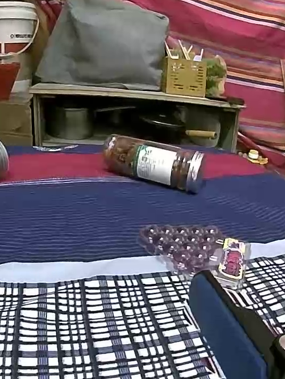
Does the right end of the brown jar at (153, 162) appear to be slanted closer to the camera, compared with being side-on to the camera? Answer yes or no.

yes

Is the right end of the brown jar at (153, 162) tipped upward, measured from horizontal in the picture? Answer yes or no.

no

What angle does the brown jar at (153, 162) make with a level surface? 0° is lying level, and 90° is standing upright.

0°

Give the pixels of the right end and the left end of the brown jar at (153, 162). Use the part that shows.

(203, 175) and (102, 150)

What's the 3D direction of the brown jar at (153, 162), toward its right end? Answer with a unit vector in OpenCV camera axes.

x=0.89, y=0.26, z=-0.36

